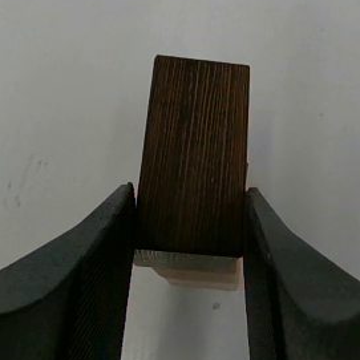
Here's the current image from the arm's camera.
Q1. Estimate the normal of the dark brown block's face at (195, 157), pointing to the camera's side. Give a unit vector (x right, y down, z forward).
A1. [0.01, -0.28, -0.96]

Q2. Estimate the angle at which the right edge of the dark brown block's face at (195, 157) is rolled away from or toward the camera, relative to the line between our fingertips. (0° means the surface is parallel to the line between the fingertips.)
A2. away by 4°

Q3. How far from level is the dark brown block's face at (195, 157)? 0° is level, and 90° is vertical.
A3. 5°

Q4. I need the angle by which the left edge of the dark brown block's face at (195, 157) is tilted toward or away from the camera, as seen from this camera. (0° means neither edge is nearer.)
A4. toward by 3°

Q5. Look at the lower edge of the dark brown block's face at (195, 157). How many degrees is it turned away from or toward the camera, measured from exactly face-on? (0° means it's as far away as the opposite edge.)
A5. toward by 19°

